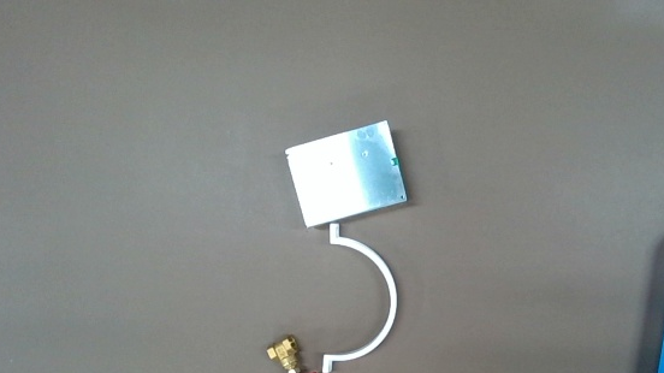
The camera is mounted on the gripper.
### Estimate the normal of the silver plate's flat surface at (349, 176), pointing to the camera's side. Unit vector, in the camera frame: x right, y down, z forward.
(-0.17, -0.05, -0.98)

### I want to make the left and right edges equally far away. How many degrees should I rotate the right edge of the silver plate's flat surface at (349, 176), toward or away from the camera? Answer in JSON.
{"turn": "away", "degrees": 8}

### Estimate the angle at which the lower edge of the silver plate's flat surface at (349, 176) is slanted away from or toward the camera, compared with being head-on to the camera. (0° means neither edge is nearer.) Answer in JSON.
{"direction": "toward", "degrees": 4}

